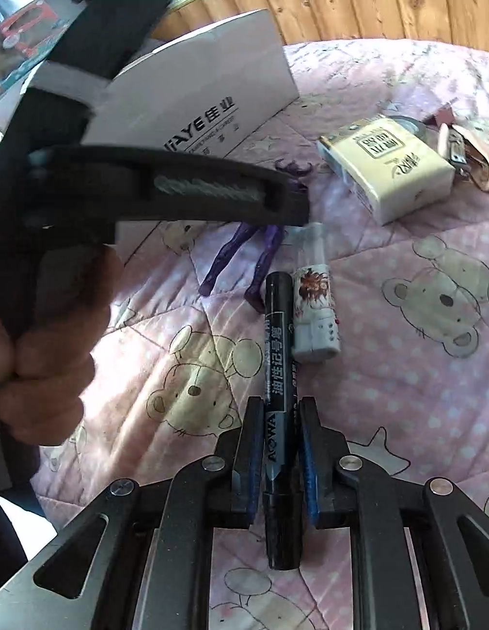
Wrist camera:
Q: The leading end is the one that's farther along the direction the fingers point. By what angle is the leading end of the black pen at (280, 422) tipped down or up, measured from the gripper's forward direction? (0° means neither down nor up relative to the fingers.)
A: up by 49 degrees
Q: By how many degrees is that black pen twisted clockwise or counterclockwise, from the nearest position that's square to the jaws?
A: counterclockwise by 2 degrees
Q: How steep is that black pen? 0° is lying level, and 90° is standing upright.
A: 0 degrees
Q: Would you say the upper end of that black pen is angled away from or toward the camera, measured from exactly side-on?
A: away from the camera
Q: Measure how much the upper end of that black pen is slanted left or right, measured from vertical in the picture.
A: left by 1 degree
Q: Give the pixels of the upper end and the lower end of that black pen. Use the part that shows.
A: (277, 272) and (284, 570)
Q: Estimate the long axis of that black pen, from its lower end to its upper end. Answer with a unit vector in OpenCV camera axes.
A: x=0.03, y=-0.88, z=0.48
